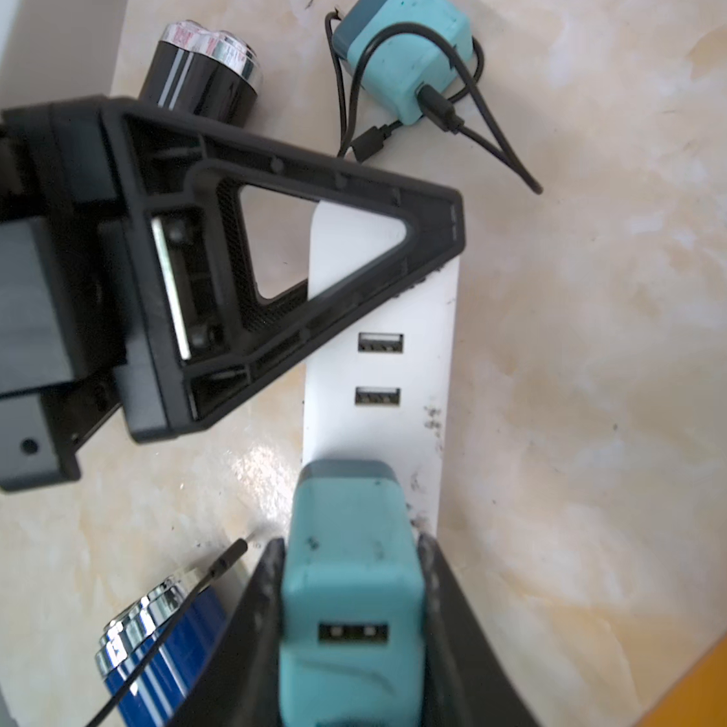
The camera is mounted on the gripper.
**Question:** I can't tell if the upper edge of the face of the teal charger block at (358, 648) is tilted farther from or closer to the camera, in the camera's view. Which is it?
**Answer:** Closer to the camera.

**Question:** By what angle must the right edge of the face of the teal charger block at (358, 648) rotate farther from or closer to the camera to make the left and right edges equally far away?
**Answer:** Turn it closer to the camera by 3 degrees.

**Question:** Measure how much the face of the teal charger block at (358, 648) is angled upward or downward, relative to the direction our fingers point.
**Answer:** Upward by 24 degrees.

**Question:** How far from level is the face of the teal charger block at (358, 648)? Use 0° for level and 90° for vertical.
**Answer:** 22 degrees.

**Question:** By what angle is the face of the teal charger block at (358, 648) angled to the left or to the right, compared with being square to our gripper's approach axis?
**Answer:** To the right by 1 degree.

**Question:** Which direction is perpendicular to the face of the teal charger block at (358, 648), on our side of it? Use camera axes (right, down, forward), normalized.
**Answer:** x=0.05, y=0.13, z=-0.99

